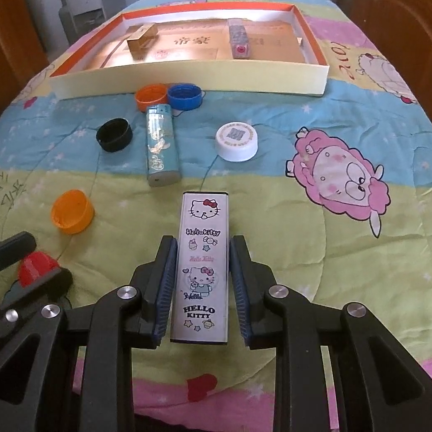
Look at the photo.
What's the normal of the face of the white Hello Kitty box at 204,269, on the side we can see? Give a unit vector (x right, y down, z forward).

[-0.02, -0.46, -0.89]

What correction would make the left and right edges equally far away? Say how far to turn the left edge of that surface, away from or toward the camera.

turn it toward the camera by 3 degrees

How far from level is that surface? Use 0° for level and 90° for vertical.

3 degrees

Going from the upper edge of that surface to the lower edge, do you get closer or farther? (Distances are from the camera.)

closer

